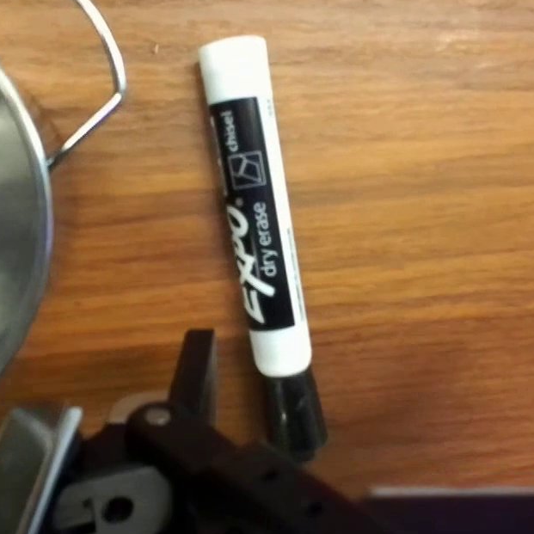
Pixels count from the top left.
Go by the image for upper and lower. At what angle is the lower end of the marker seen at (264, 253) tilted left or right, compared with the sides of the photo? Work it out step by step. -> Ends: lower (300, 462); upper (228, 38)
Result: 10 degrees right
